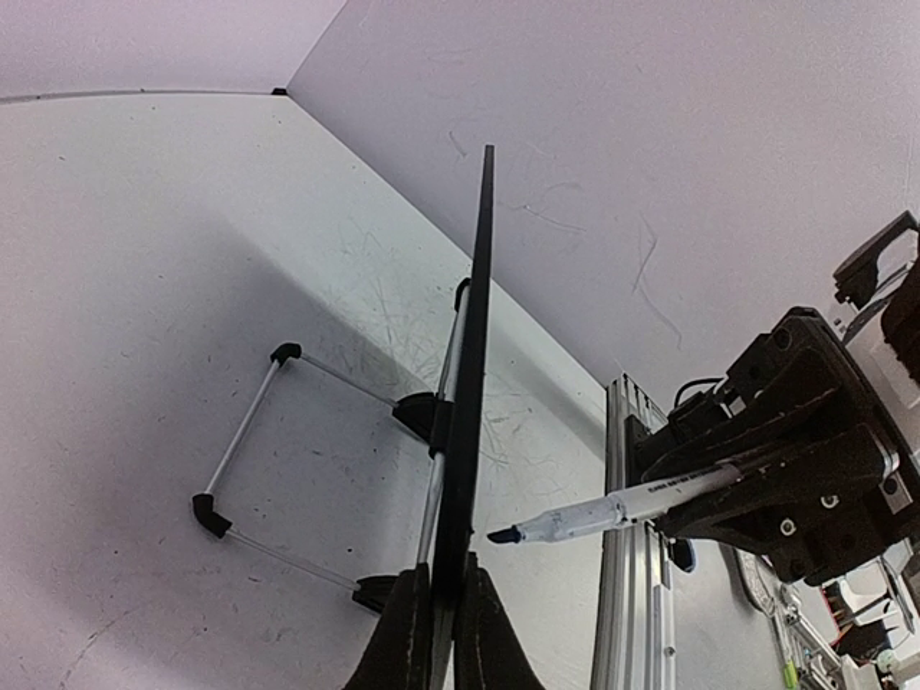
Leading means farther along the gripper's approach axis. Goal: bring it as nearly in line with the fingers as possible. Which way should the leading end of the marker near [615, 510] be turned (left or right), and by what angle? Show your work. Ends: right [740, 469]; left [489, 541]
Axis, left to right (right, down, forward): (0.95, -0.08, 0.29)
Fingers: (-0.02, -0.45, 0.89)
Result: turn it 74 deg left
